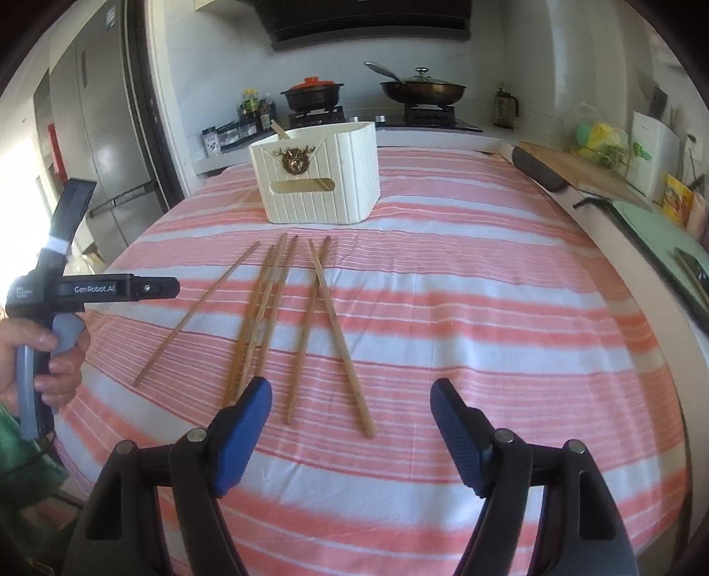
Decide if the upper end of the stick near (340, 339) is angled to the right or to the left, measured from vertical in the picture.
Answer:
left
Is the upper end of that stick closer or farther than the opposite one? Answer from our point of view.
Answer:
farther
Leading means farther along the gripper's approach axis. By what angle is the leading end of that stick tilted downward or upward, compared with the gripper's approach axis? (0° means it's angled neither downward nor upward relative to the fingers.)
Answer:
up by 31 degrees
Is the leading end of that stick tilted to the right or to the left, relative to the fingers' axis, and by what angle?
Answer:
left by 18 degrees
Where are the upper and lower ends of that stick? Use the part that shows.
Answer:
(309, 240) and (372, 438)
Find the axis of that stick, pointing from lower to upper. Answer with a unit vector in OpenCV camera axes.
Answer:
(-0.28, -0.64, 0.71)
